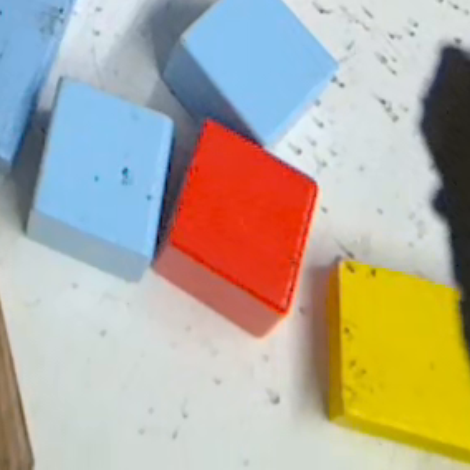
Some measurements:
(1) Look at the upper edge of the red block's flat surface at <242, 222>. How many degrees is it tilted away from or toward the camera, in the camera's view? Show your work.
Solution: Normal (right, down, forward): x=0.18, y=-0.14, z=-0.97
Result: 9 degrees away
